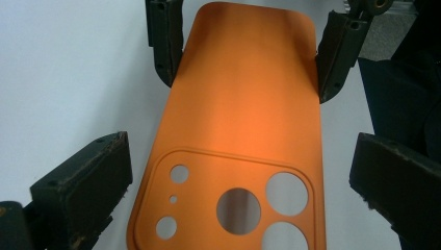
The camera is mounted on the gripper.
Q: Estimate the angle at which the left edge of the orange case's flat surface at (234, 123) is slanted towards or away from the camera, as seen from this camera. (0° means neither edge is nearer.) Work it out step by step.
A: Normal (right, down, forward): (0.05, -0.49, -0.87)
Result: towards by 7 degrees
